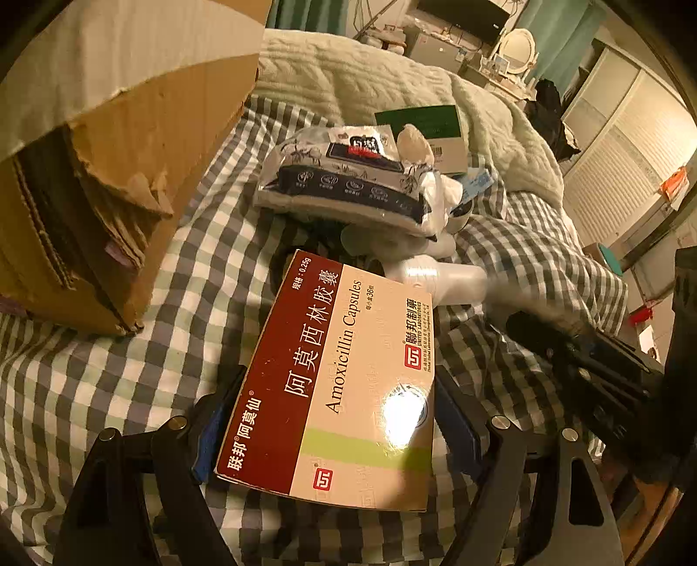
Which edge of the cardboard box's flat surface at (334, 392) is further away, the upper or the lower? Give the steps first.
Normal (right, down, forward): [0.29, -0.61, -0.74]
Result: Upper.

